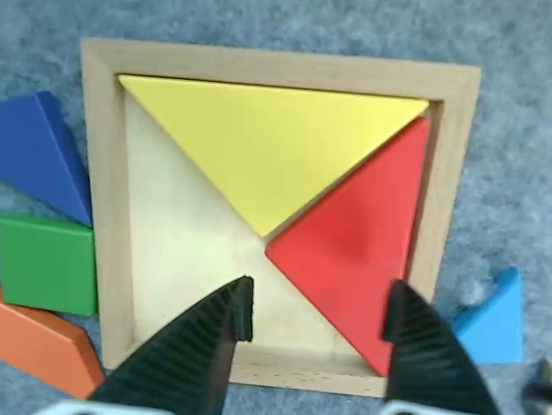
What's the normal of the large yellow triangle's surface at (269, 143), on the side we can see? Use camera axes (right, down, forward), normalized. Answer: x=-0.07, y=0.28, z=-0.96
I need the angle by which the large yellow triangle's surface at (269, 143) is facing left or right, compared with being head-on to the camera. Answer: 5° left
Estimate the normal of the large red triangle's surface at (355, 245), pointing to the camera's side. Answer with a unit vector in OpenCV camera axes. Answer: x=-0.07, y=0.29, z=-0.95
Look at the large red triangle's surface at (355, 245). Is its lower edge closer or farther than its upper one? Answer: Farther
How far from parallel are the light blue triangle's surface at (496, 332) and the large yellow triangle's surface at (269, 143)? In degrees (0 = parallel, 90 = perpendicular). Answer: 7°
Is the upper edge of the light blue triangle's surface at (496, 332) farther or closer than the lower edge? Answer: Closer
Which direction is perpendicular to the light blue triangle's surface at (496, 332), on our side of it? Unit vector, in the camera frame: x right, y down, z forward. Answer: x=-0.14, y=0.19, z=-0.97
